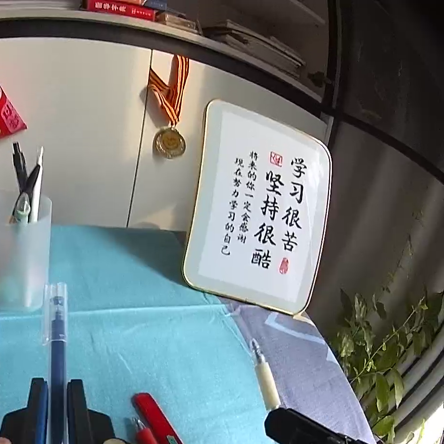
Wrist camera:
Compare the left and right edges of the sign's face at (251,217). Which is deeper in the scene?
Right
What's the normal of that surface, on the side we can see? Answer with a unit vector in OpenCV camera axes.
x=0.32, y=-0.01, z=-0.95
